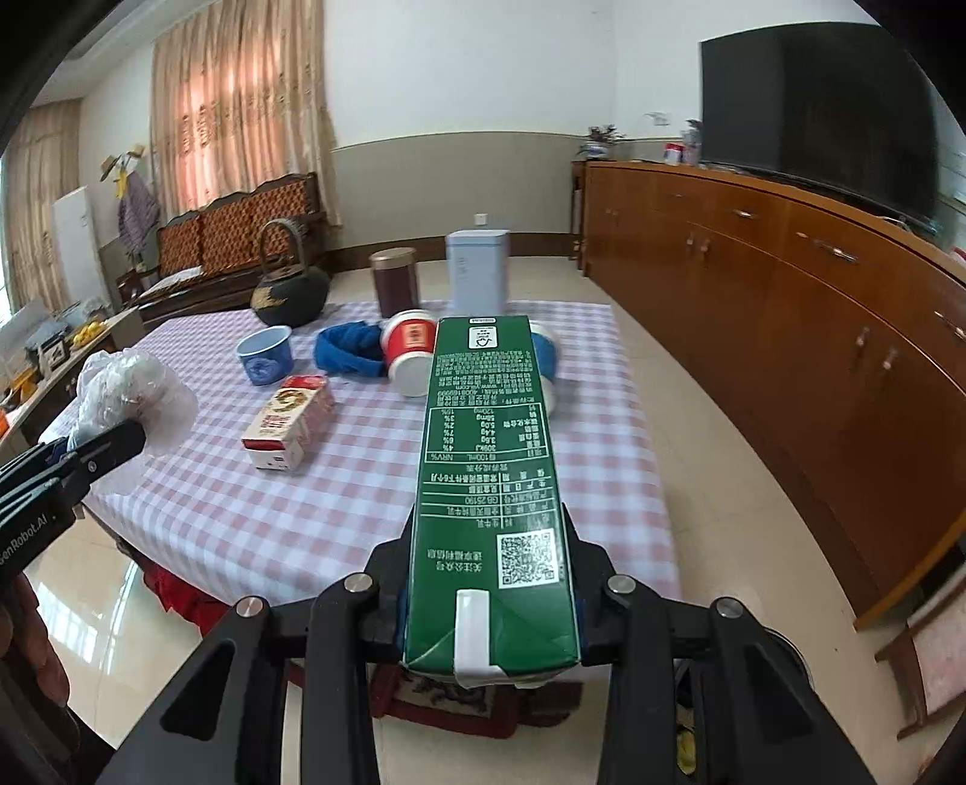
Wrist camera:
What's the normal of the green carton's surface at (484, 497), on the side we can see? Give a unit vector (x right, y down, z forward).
x=-0.05, y=-0.72, z=-0.70

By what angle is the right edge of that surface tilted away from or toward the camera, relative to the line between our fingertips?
3° toward the camera

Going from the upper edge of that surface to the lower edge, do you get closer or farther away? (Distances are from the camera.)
closer

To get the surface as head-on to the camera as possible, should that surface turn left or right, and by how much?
turn it 3° right

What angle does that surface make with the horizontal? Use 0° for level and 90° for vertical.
10°

